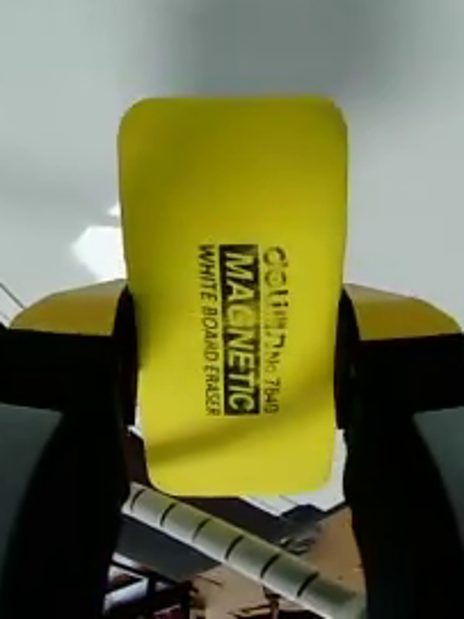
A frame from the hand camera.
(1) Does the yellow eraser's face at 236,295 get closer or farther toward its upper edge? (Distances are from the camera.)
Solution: Closer
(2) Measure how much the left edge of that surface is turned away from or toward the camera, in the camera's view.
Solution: Away by 1 degree
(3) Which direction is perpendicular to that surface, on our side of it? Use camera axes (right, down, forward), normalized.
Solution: (-0.03, 0.38, -0.92)
